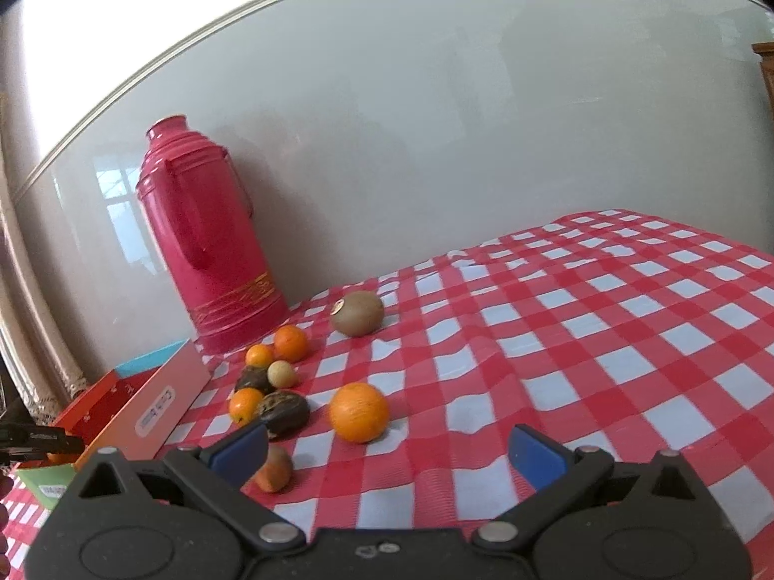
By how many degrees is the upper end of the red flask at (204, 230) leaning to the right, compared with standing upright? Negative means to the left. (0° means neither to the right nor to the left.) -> 2
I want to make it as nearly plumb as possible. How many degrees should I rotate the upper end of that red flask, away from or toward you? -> turn it away from me by 1°
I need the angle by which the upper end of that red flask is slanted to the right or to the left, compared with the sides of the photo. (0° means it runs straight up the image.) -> left by 20°
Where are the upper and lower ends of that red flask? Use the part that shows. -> (167, 116) and (251, 343)
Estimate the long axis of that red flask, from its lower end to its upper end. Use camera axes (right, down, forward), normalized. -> (-0.28, -0.91, -0.29)
